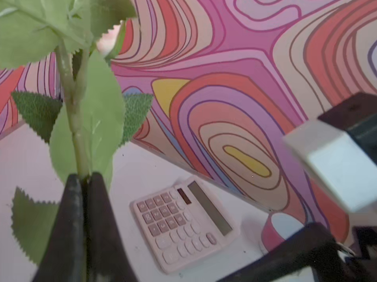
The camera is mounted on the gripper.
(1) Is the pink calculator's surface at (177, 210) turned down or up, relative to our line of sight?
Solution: up
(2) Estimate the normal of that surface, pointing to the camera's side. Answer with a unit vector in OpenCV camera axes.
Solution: (0.12, -0.73, -0.67)
